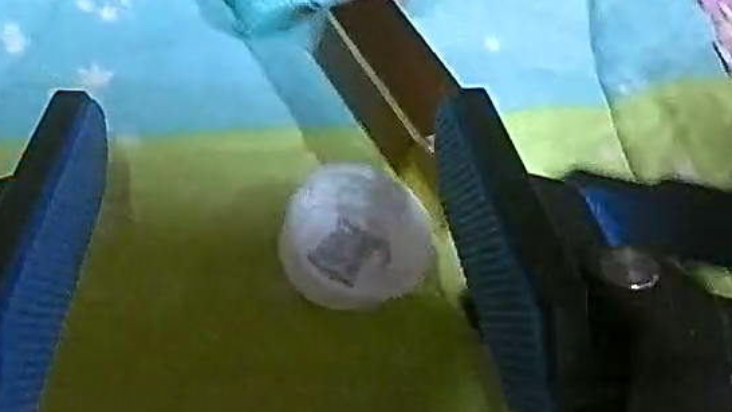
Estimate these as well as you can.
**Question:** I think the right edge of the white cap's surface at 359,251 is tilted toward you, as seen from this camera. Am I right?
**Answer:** no

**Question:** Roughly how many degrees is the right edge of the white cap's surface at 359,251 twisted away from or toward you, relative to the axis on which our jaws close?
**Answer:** 12 deg away from me

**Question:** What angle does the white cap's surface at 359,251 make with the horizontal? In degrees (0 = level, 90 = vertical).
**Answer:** 33 deg

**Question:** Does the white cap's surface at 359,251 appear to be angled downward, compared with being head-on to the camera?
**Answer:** yes

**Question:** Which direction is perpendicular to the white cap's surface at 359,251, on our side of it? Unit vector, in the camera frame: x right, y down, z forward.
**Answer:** x=0.33, y=0.10, z=-0.94

